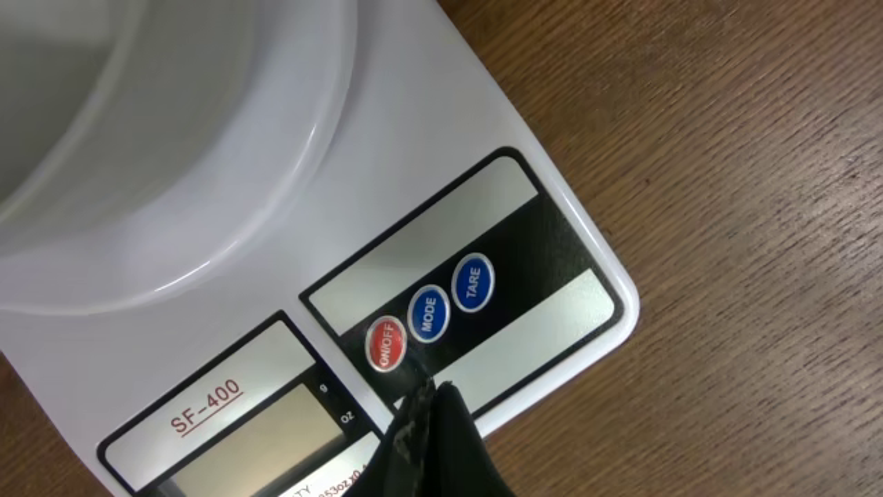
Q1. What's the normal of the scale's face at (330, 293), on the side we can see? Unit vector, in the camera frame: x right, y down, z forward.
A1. x=-0.01, y=0.11, z=-0.99

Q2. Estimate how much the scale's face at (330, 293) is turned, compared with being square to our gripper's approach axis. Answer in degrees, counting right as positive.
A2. -1

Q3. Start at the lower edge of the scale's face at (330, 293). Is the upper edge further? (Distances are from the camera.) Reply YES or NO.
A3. NO

